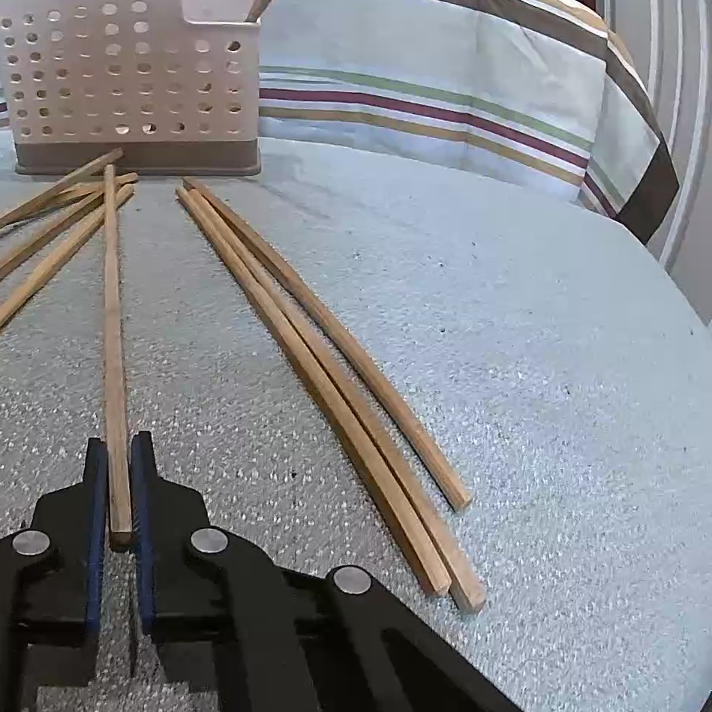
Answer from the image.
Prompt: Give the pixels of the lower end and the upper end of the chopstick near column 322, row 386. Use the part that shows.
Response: column 438, row 596 and column 178, row 189

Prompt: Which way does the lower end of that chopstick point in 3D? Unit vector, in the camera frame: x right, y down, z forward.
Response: (0.52, 0.66, -0.54)

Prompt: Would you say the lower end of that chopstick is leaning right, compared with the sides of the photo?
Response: Yes

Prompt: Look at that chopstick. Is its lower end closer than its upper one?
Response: Yes

